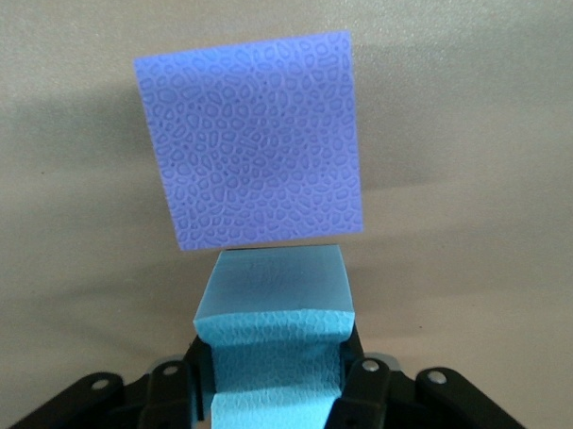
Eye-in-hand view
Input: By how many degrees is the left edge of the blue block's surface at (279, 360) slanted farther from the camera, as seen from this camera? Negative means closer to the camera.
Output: 4
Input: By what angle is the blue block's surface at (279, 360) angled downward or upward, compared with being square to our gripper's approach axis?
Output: Downward by 7°
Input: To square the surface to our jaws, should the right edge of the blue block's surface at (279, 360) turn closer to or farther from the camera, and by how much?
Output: 0°
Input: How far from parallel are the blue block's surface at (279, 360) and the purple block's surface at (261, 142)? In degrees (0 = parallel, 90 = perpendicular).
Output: 6°
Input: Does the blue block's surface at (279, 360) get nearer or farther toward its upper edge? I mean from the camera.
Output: Nearer
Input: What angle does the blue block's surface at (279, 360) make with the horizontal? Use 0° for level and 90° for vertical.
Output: 7°
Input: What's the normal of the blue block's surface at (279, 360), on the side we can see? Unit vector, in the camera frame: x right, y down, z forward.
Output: x=-0.04, y=0.26, z=-0.97
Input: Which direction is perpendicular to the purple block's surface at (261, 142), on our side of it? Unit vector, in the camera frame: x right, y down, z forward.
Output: x=-0.08, y=0.34, z=-0.94
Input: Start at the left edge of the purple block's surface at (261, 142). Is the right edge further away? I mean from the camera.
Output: No
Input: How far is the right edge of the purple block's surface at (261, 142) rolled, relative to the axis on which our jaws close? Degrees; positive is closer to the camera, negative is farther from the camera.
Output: 3
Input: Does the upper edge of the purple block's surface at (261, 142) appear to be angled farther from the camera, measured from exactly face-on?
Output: No
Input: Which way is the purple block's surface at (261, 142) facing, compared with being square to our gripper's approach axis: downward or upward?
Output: Downward
